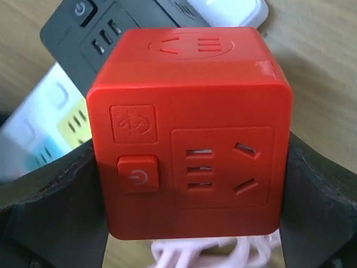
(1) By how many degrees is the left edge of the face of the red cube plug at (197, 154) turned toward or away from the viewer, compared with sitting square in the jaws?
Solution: 2° toward the viewer.
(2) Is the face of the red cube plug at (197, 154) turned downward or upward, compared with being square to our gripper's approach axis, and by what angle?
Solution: 30° upward.
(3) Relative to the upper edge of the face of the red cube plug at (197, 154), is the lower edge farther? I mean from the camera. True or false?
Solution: True.
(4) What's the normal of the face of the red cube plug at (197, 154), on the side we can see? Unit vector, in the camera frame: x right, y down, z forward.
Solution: x=-0.04, y=0.47, z=-0.88
